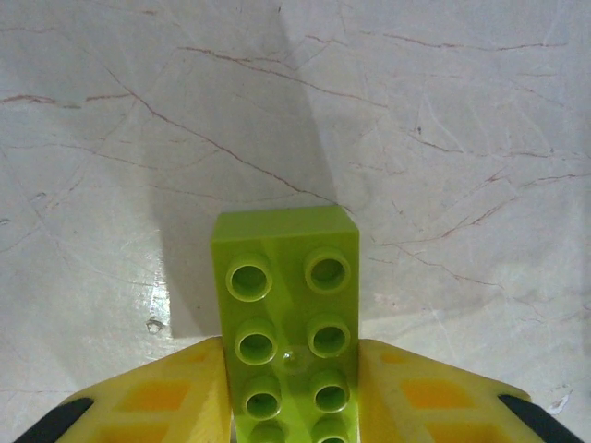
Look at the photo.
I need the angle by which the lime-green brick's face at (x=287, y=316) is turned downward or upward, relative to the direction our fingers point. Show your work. Normal (right, down, forward): x=0.09, y=0.27, z=-0.96
Fingers: x=-0.02, y=-0.44, z=0.90
Result: 10 deg up
